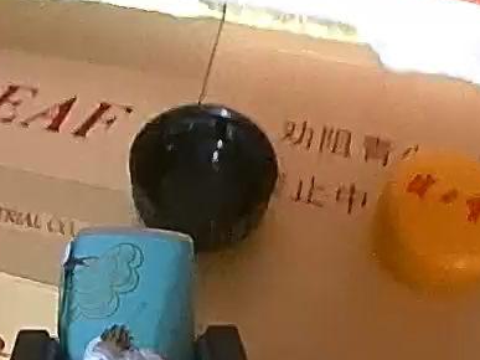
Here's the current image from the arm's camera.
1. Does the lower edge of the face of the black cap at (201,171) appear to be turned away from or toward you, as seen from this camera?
Toward.
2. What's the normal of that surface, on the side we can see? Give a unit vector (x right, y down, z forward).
[0.02, -0.44, -0.90]
